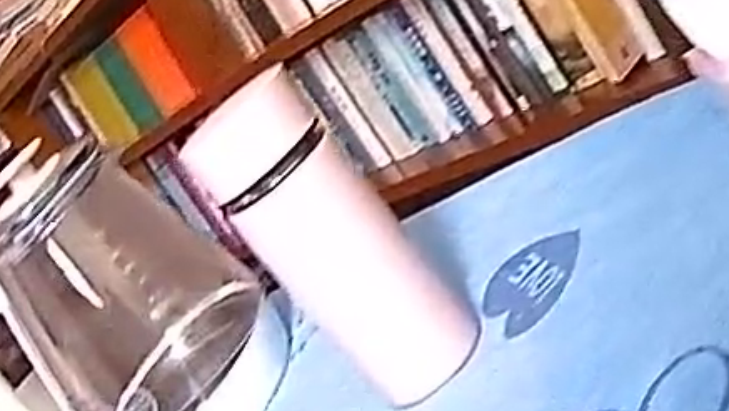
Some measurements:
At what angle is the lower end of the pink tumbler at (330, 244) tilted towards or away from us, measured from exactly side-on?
16 degrees away
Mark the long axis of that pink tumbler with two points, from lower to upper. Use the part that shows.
(452, 375) and (216, 106)
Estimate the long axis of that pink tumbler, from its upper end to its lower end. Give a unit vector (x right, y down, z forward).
[0.64, 0.72, 0.26]
